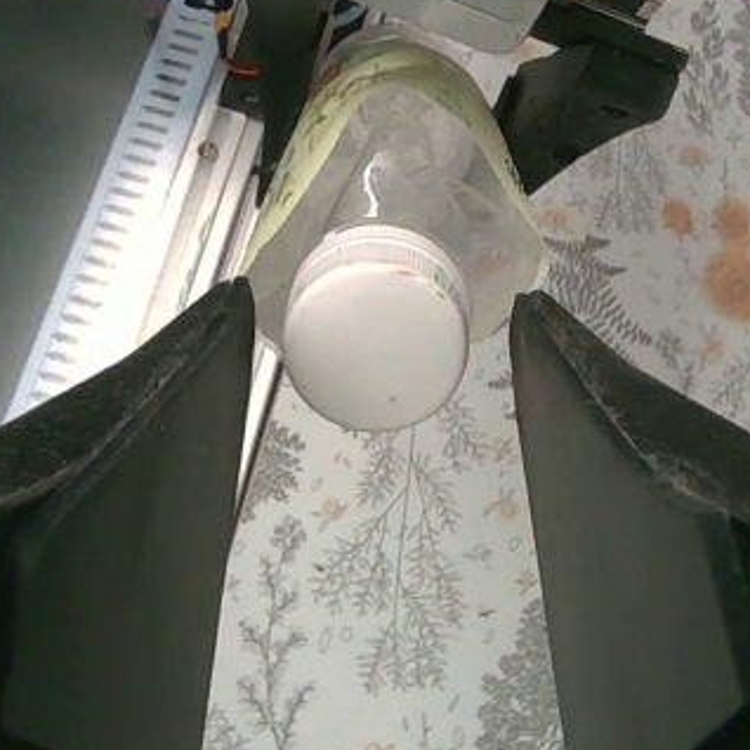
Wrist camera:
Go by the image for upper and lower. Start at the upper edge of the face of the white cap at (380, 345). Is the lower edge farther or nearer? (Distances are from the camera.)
Farther.
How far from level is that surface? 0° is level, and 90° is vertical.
45 degrees.
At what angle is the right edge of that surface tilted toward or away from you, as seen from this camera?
3 degrees toward me.
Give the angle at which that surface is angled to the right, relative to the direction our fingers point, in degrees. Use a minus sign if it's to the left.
-2
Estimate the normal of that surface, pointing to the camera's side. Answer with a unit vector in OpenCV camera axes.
x=-0.05, y=0.56, z=-0.83
